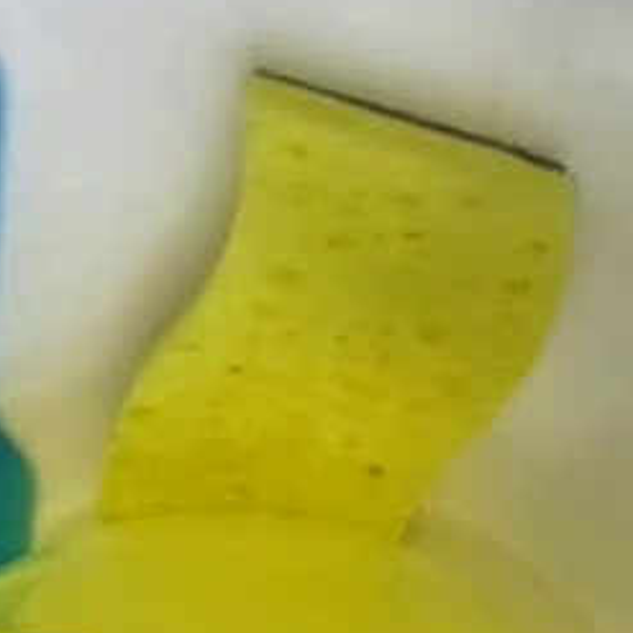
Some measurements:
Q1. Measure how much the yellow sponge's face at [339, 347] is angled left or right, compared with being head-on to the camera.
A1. left by 4°

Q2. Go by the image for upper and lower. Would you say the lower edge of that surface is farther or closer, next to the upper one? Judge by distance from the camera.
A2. farther

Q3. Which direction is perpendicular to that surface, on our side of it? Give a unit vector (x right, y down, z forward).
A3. (-0.06, 0.48, -0.88)

